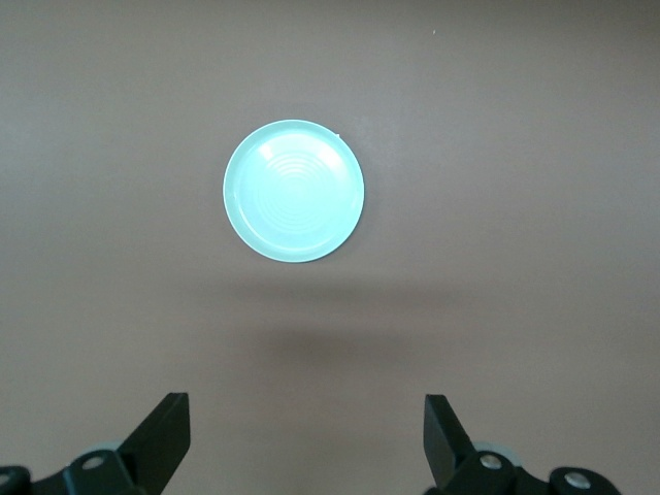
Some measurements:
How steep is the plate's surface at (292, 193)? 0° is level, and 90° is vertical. 0°
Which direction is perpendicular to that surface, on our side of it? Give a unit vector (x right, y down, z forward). x=-0.04, y=0.12, z=-0.99
